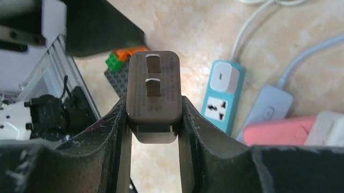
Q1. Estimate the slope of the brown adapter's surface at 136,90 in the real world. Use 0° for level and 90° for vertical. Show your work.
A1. Normal (right, down, forward): (0.03, -0.40, -0.92)
Up: (-0.51, -0.10, -0.85)
Result: 36 degrees.

